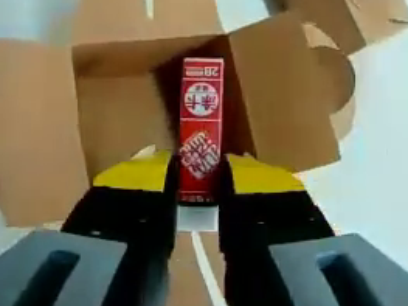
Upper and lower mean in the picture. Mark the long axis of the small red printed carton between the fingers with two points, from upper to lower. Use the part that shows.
x=203, y=58 and x=196, y=204
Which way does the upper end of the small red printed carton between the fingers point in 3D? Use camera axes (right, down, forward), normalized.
[0.04, -1.00, -0.01]
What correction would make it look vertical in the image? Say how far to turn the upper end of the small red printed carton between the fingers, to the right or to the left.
Turn it 3° left.
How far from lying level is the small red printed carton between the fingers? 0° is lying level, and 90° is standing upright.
4°.
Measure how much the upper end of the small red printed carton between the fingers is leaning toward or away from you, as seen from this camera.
3° away.
